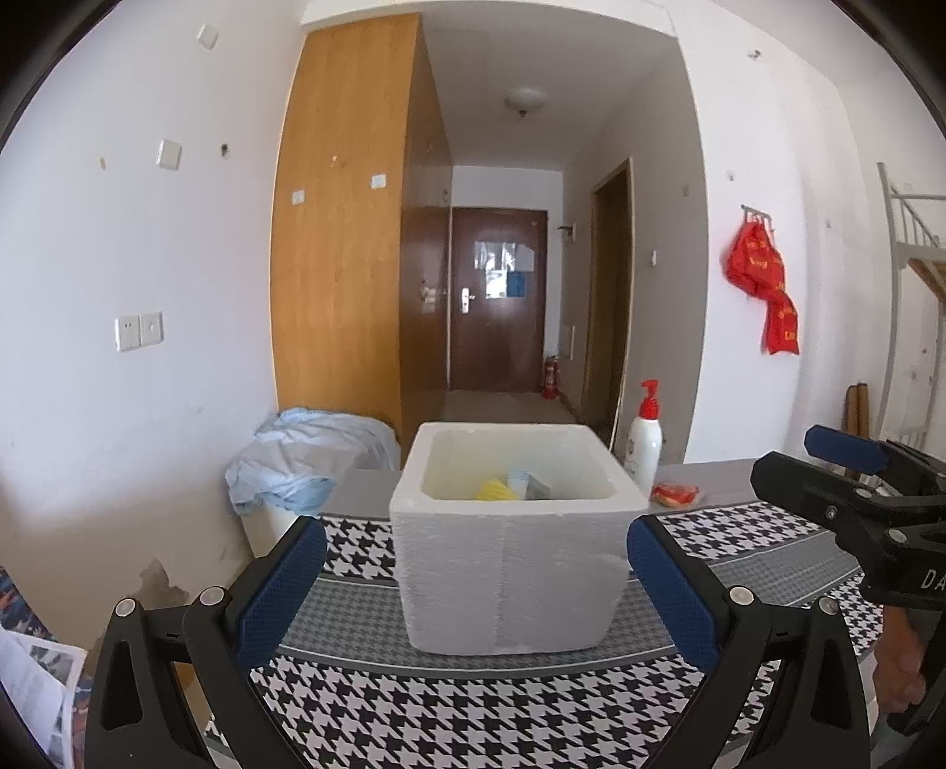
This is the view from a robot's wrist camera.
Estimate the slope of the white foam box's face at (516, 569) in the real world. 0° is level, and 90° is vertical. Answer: 90 degrees
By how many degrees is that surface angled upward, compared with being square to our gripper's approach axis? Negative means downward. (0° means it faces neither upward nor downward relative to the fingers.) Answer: -2
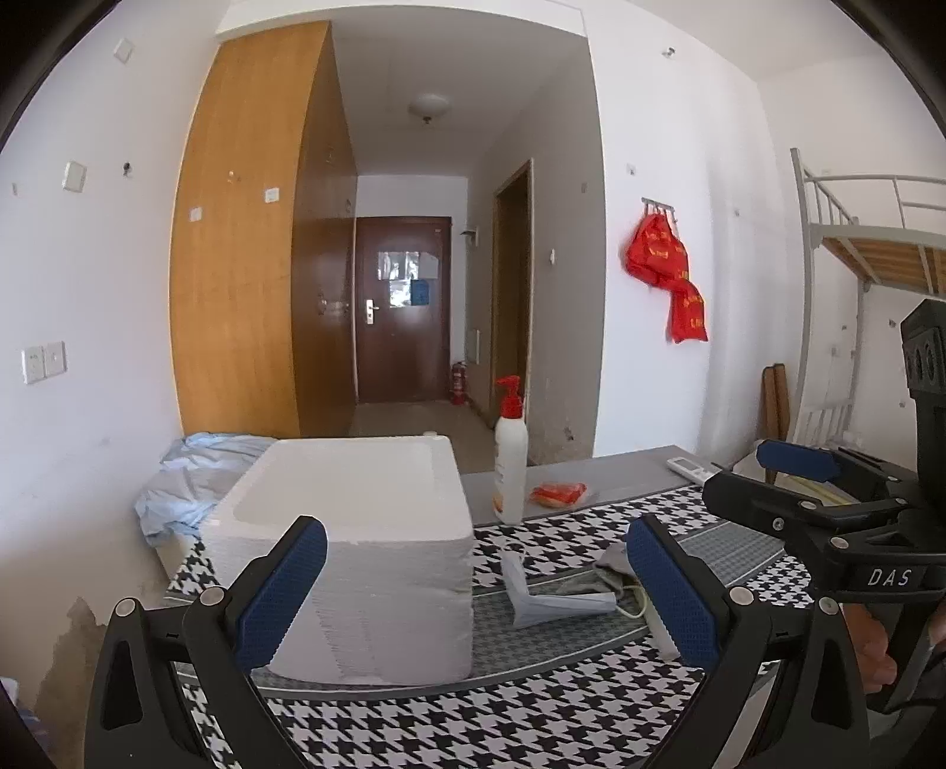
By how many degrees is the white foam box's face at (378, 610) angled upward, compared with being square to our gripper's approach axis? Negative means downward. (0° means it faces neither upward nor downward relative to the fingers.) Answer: -1
